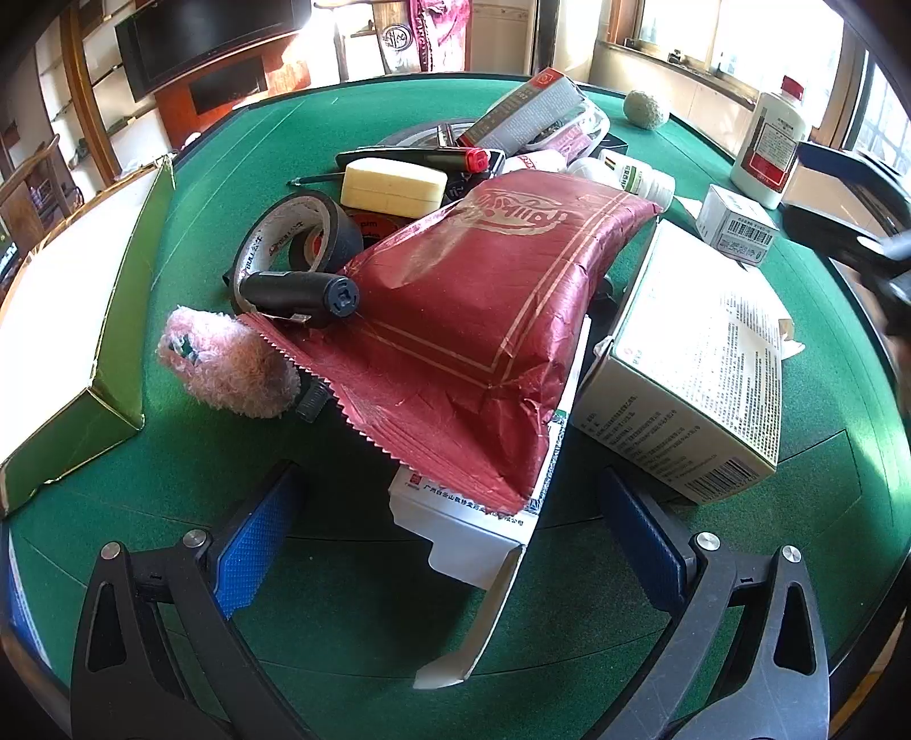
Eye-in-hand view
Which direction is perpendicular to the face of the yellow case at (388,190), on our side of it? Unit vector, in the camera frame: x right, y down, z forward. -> [-0.14, 0.49, -0.86]
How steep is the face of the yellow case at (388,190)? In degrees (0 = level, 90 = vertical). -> 63°.
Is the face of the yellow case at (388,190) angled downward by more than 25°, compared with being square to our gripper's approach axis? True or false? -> False.
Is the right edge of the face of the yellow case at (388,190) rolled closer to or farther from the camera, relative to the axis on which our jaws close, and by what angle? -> Closer by 9°.
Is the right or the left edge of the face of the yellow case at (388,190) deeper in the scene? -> Left.
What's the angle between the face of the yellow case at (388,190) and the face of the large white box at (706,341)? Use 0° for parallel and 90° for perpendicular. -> 61°.
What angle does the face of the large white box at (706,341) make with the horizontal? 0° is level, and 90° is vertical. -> 1°.
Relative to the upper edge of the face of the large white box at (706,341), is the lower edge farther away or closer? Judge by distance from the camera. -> Closer.
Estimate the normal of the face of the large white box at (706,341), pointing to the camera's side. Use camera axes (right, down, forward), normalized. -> [0.01, -0.52, -0.85]
